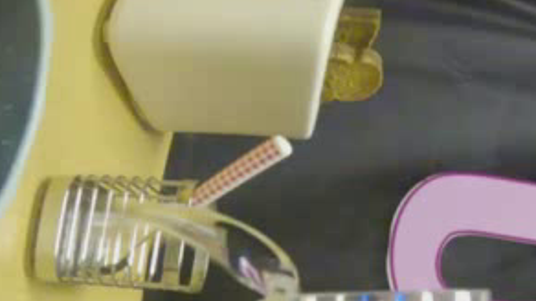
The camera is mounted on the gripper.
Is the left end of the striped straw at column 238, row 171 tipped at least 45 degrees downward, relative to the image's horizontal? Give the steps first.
Ends: left column 190, row 203; right column 288, row 141
Result: nope
